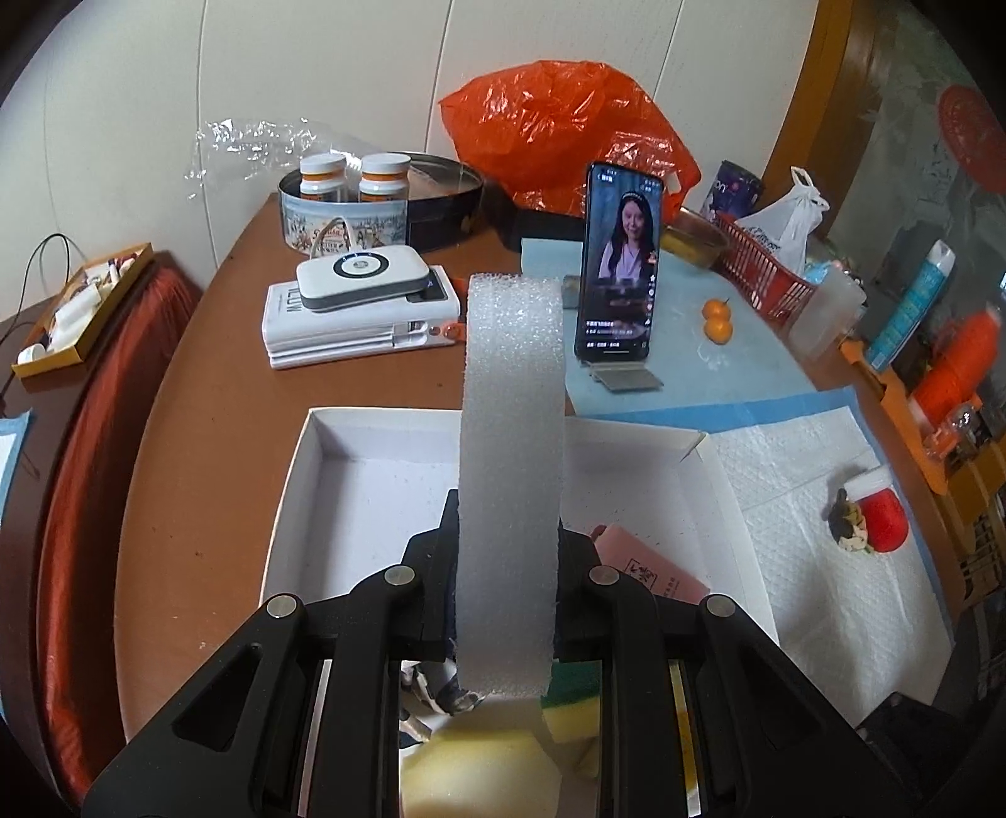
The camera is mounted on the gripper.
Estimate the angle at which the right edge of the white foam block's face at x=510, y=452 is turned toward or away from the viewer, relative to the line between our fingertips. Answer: 3 deg away
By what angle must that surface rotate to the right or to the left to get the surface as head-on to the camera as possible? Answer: turn it 5 deg left
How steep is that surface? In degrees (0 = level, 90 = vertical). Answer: 33 deg
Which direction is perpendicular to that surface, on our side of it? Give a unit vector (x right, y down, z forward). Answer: (0.07, -0.14, -0.99)
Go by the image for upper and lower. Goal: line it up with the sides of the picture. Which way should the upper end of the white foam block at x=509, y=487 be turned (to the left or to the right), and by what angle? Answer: 0 deg
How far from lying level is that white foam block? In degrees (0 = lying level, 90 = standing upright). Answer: 33 deg
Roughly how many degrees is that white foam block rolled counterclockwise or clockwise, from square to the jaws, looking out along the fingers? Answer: 0 deg
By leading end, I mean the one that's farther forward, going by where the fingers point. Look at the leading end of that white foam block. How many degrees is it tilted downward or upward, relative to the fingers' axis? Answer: 67 deg up
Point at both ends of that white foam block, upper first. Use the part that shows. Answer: x=508, y=275 and x=508, y=696
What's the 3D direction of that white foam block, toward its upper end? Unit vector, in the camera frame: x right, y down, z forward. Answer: (0.00, -0.99, 0.13)
